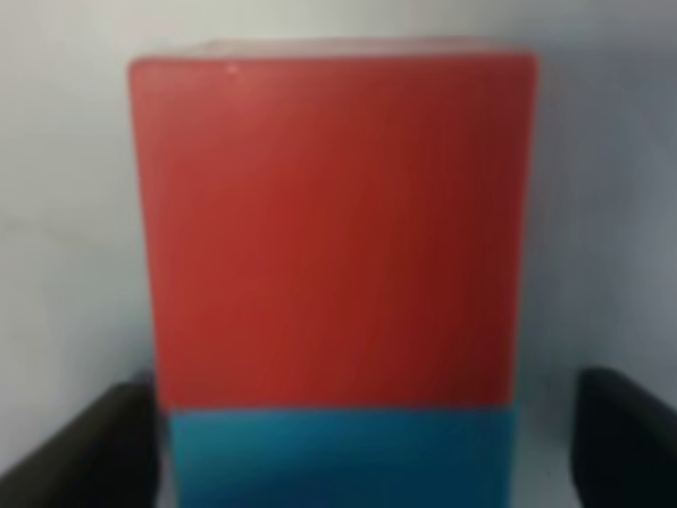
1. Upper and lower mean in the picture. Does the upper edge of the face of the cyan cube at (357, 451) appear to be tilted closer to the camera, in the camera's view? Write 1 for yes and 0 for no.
1
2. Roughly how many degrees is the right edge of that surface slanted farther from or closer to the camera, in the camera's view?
Farther from the camera by 2 deg.
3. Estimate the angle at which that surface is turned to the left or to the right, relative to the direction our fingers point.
To the left by 2 deg.
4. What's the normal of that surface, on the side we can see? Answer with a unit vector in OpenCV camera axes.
(0.01, 0.36, -0.93)
